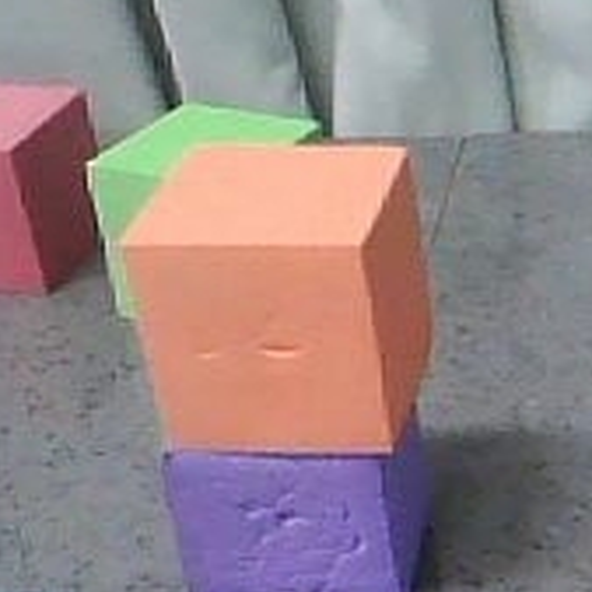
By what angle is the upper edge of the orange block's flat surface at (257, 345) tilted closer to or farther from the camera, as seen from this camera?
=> 32 deg closer to the camera
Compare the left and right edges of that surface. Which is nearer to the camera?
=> the right edge
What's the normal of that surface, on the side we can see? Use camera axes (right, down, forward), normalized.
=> (-0.24, 0.49, -0.84)
